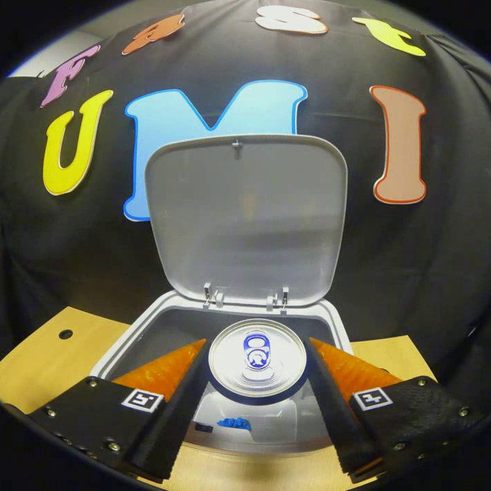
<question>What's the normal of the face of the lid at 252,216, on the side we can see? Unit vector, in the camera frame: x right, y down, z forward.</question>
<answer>(-0.18, 0.45, -0.87)</answer>
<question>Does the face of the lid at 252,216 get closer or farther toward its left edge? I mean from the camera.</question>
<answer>Farther</answer>
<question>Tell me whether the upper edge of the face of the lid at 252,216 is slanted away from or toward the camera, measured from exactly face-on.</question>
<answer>Toward the camera</answer>
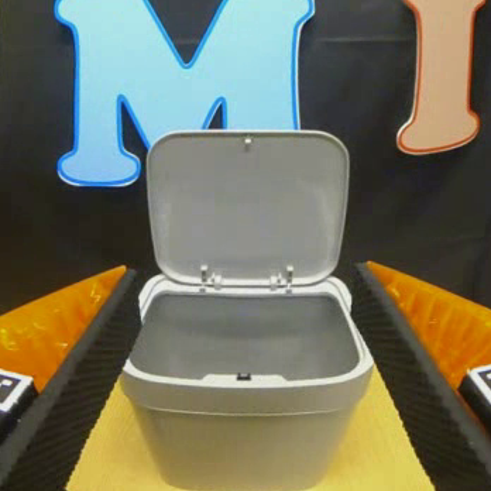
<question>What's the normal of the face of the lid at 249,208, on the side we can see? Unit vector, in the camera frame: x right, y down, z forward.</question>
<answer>(-0.04, 0.58, -0.81)</answer>
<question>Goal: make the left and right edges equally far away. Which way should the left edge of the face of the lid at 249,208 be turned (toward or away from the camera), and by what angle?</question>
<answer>Turn it 2 deg toward the camera</answer>
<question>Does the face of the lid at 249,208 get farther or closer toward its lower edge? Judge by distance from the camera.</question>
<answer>Farther</answer>
